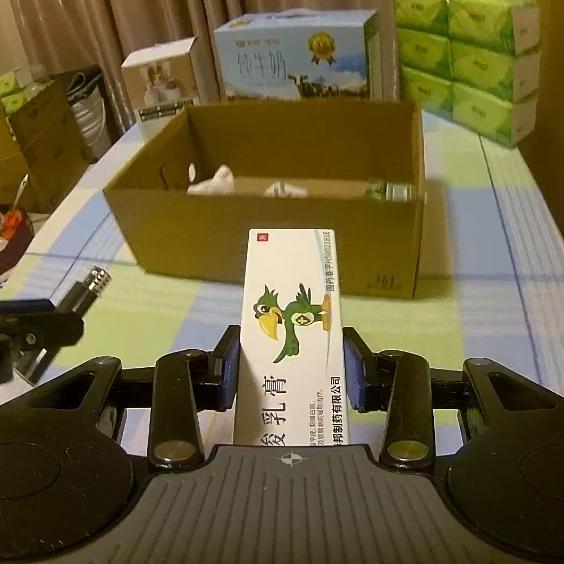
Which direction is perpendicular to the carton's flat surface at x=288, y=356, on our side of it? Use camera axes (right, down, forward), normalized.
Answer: x=-0.03, y=-0.53, z=-0.84
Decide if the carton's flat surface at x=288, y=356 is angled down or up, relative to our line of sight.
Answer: Up
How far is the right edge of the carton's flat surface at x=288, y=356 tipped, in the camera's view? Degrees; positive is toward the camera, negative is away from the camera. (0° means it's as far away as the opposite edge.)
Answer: 1
